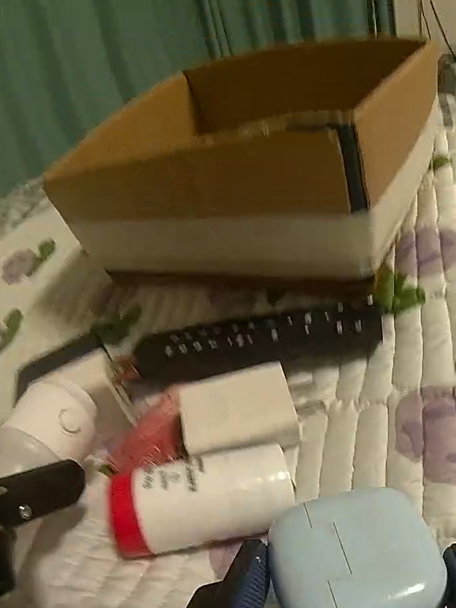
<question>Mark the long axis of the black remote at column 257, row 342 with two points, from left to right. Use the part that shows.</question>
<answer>column 134, row 366 and column 382, row 325</answer>
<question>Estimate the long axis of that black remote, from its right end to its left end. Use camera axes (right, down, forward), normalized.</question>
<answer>(-0.94, 0.17, 0.30)</answer>
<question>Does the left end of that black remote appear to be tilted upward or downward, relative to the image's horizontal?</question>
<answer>Down</answer>
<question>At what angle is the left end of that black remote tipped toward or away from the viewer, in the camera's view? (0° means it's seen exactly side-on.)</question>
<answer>Away by 16°</answer>
